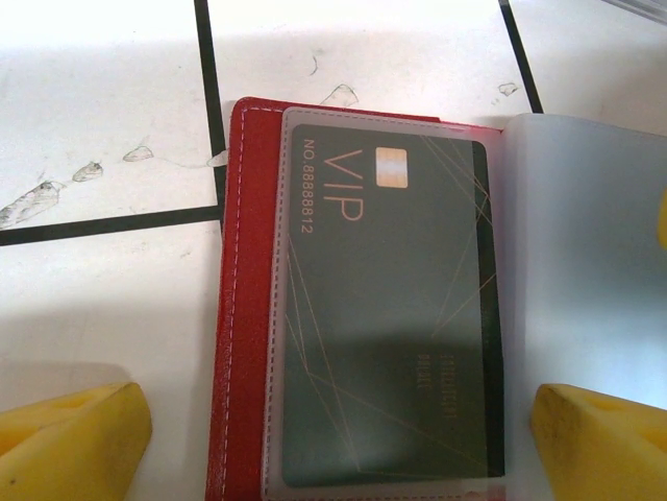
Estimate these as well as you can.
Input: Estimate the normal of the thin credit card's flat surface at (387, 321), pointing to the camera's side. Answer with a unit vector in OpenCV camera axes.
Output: (0.15, -0.24, -0.96)
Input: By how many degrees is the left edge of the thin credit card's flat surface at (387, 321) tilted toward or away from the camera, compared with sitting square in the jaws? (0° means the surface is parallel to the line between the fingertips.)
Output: toward the camera by 9°
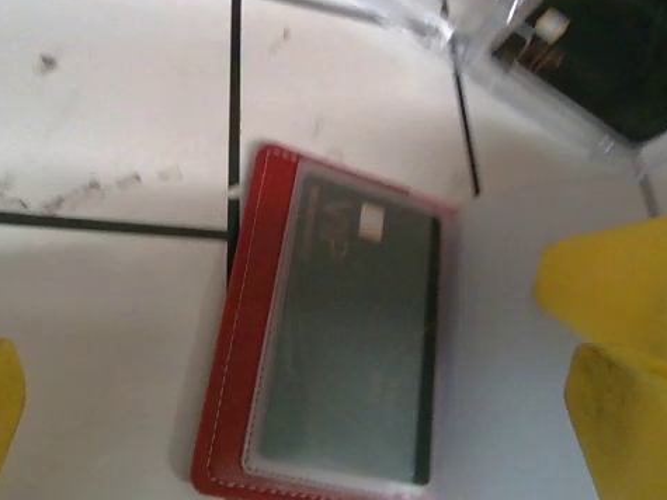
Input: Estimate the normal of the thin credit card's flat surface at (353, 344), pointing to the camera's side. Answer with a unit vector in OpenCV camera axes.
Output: (0.43, -0.25, -0.87)
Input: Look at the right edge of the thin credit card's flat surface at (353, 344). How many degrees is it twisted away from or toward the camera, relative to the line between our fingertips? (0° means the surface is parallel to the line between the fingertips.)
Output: away from the camera by 21°
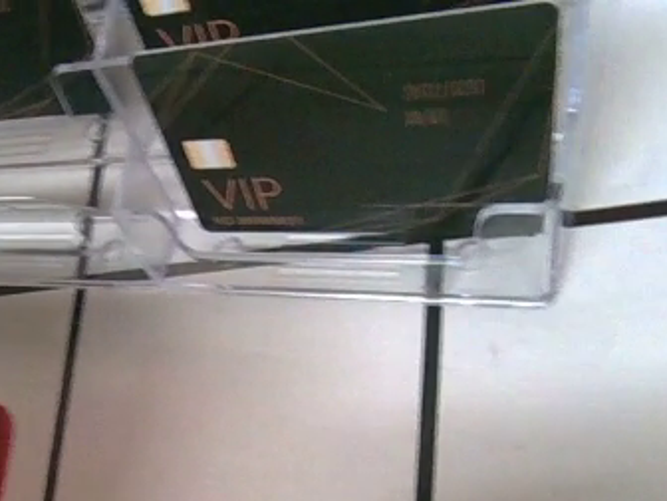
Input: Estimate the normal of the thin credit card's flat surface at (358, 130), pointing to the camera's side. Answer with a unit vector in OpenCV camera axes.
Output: (-0.25, 0.73, -0.64)
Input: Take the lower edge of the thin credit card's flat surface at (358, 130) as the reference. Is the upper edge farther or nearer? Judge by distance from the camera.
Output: nearer
